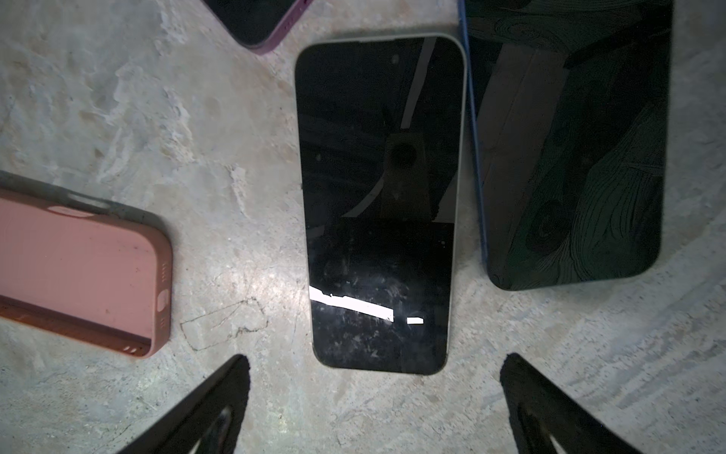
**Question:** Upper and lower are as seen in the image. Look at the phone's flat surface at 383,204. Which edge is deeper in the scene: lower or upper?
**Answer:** the lower edge

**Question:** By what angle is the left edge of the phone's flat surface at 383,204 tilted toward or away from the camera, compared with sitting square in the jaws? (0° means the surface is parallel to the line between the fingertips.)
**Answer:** 7° away from the camera

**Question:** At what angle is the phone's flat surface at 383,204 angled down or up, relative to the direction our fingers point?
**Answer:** 13° up

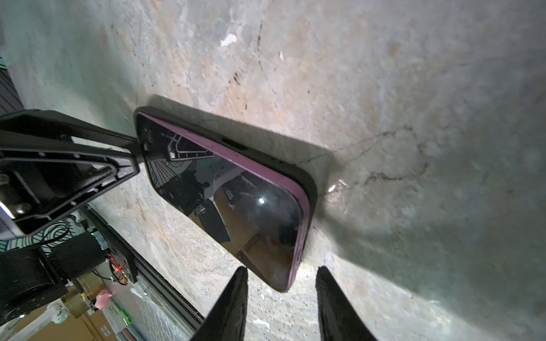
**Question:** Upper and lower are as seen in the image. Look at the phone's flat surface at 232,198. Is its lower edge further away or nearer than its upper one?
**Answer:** further away

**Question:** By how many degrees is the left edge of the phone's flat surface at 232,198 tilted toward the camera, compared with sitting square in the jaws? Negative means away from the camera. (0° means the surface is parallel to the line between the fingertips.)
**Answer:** -33

